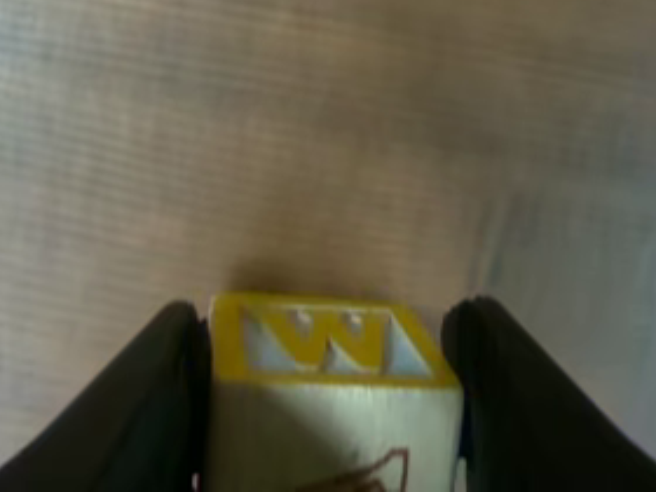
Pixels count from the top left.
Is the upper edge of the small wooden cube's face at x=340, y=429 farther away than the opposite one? No.
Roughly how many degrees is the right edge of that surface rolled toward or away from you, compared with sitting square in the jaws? 5 degrees away.
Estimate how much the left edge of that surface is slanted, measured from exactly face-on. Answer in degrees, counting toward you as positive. 6
